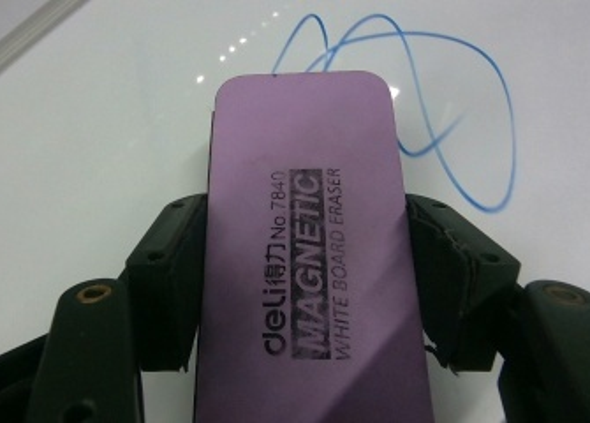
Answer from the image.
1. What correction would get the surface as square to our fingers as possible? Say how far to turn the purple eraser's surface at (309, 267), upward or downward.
turn it down by 38 degrees
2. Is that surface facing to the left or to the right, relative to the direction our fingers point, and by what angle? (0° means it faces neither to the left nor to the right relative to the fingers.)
left by 3 degrees
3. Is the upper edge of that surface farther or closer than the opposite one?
farther
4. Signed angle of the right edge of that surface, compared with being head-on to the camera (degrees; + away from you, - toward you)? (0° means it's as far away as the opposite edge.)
4
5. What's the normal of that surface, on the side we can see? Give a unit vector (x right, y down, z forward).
(0.03, -0.34, -0.94)
